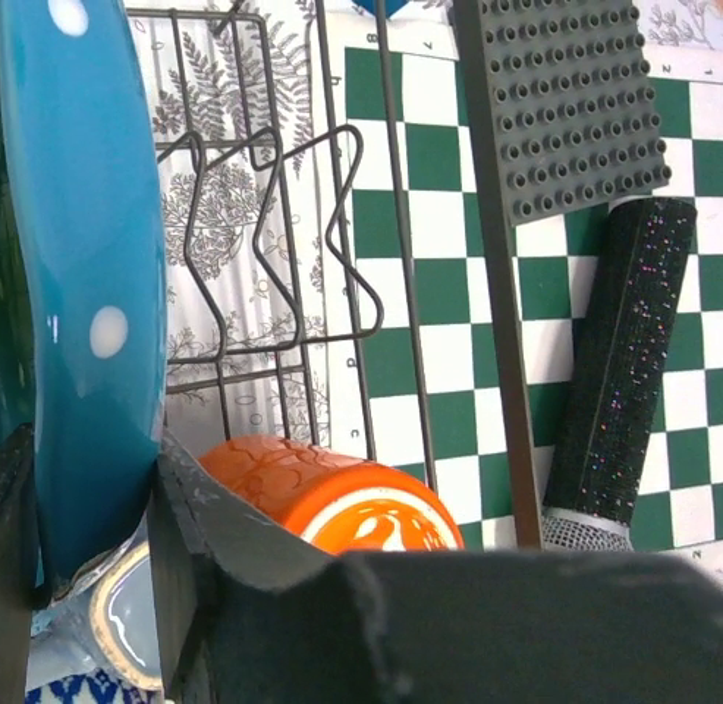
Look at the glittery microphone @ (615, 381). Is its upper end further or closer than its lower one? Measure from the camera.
Further
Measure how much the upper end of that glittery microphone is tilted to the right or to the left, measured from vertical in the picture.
Right by 13°
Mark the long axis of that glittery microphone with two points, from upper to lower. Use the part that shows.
(656, 198) and (576, 556)
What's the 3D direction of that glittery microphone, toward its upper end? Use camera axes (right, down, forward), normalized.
[0.24, -0.94, 0.25]
